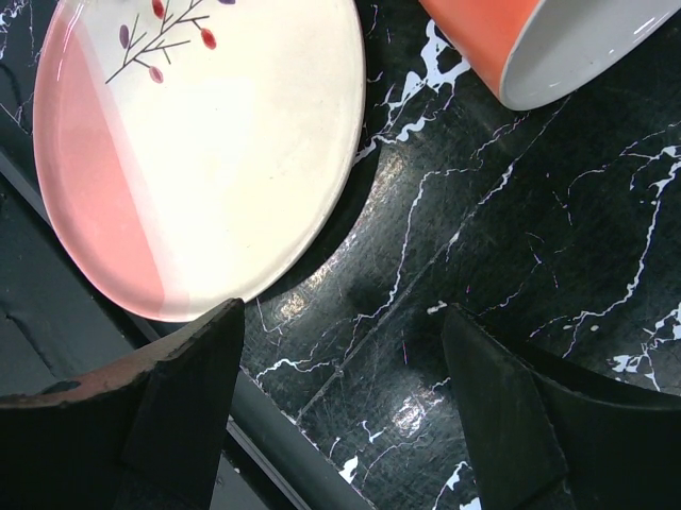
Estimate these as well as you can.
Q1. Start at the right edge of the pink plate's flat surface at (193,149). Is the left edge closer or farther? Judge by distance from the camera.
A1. Farther.

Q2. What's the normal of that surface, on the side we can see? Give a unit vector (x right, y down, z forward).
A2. (-0.40, 0.01, -0.92)

